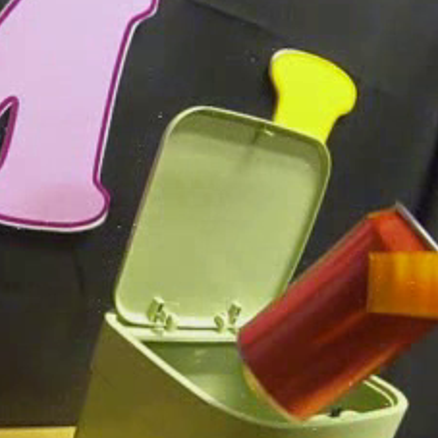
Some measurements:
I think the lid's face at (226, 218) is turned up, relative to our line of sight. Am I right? no
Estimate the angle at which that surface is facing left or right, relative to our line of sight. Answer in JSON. {"direction": "right", "degrees": 40}
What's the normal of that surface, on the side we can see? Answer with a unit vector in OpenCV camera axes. (0.61, 0.30, -0.74)
